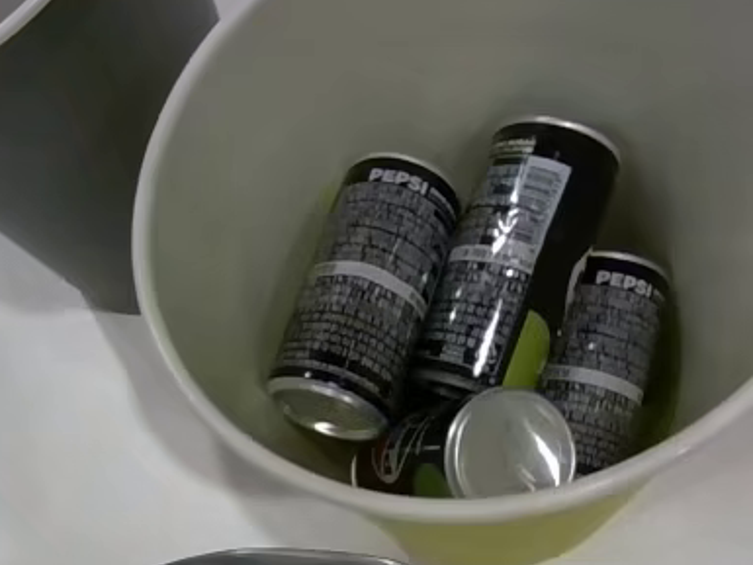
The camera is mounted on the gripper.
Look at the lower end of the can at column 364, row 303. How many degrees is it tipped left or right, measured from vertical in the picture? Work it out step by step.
Ends: lower column 319, row 432; upper column 415, row 159
Result: 19 degrees left.

